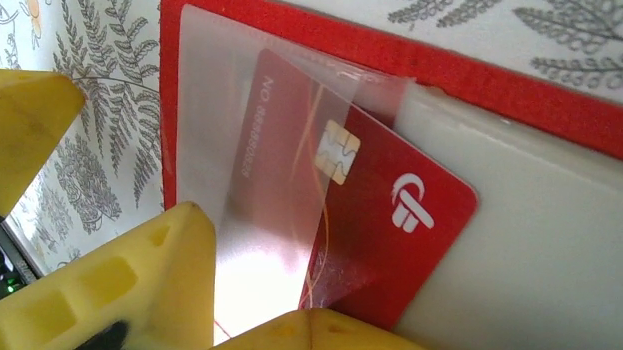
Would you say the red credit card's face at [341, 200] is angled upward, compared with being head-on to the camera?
no

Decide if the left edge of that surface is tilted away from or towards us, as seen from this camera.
away

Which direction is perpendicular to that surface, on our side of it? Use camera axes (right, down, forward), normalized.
(-0.66, 0.24, -0.72)

